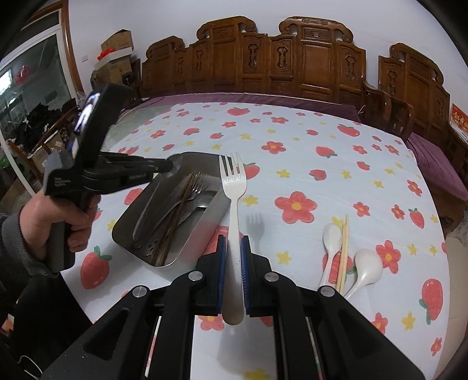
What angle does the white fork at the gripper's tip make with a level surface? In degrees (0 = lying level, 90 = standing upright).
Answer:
4°
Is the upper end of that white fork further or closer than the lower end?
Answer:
further
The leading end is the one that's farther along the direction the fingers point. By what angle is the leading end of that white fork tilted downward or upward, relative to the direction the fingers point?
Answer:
28° upward
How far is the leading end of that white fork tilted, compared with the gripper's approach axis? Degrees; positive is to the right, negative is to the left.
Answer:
0
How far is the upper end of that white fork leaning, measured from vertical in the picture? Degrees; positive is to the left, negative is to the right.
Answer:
0
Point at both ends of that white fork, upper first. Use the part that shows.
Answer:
(x=233, y=152) and (x=233, y=325)
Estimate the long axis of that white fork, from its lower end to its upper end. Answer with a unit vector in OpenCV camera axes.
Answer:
[0.00, -0.65, 0.76]
